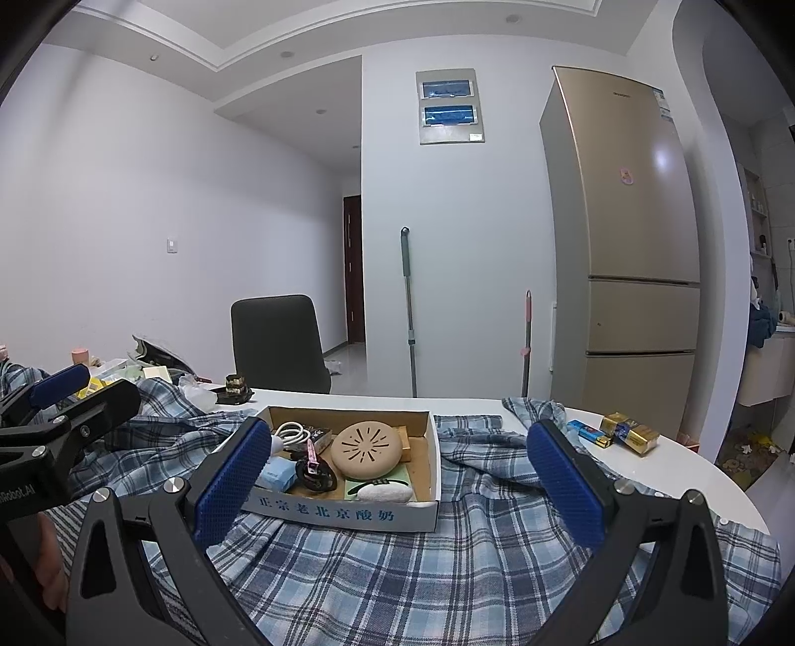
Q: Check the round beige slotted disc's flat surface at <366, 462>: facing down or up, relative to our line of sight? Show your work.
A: Normal (right, down, forward): x=-0.09, y=-0.89, z=-0.46
Result: Up.
